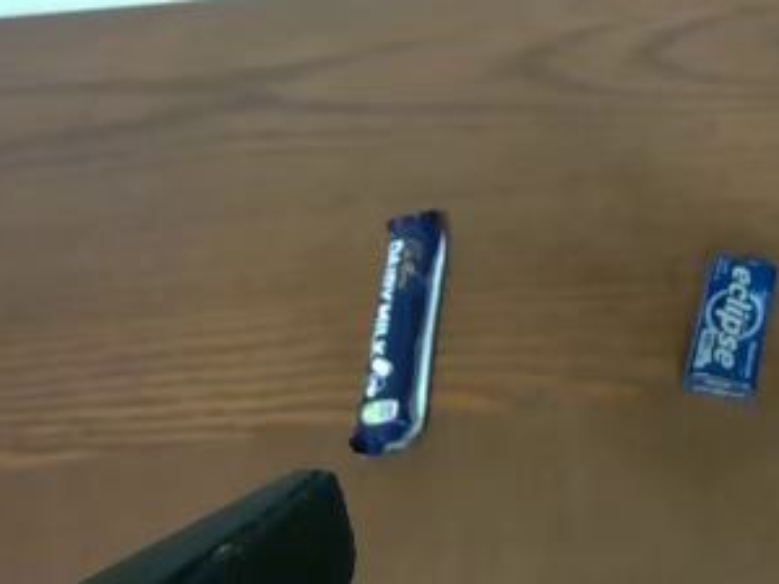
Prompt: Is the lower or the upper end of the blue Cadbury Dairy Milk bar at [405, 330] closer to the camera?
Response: Lower

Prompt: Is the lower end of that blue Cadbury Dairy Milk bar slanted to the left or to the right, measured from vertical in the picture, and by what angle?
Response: 8° left

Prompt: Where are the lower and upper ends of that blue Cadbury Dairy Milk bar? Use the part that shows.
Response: [389, 456] and [421, 210]

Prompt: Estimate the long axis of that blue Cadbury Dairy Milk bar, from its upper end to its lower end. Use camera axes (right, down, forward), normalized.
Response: (-0.11, 0.88, -0.47)

